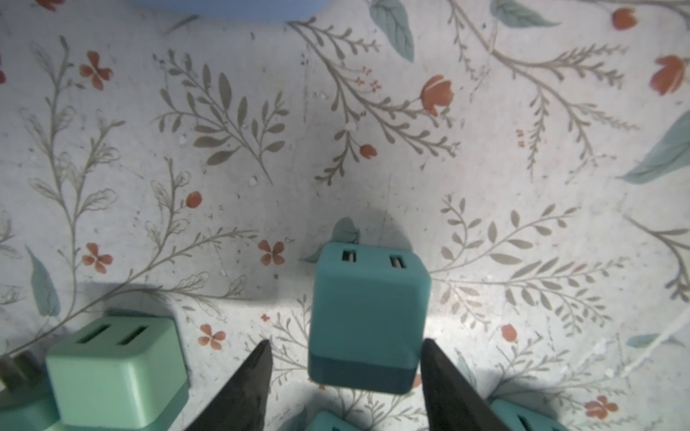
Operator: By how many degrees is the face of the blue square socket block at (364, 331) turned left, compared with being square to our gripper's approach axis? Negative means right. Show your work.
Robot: Normal (right, down, forward): x=-0.06, y=0.14, z=-0.99
Fingers: x=-0.01, y=-0.45, z=0.89
Result: 4
